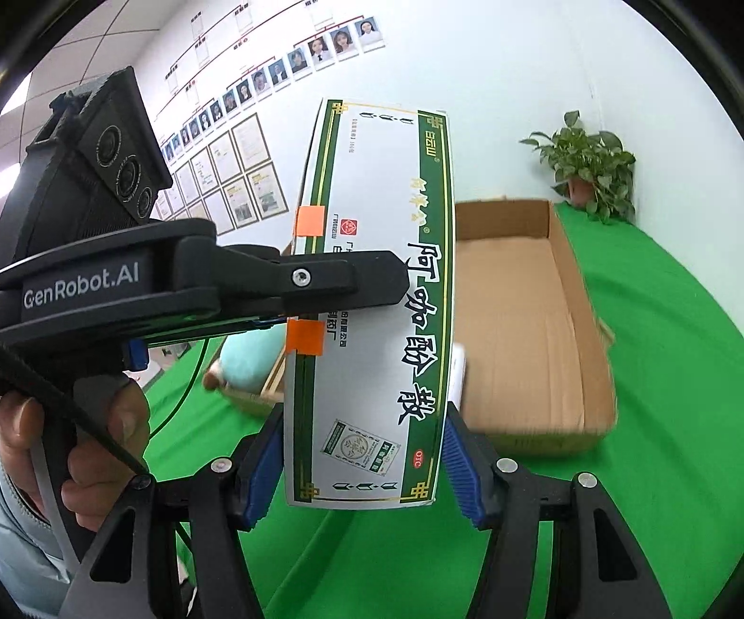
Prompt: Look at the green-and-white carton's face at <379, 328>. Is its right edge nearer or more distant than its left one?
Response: More distant

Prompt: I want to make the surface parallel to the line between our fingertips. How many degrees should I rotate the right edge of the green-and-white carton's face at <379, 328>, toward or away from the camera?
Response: Turn it 7° toward the camera

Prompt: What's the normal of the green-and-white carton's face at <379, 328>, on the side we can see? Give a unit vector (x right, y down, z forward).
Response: x=0.14, y=-0.07, z=-0.99

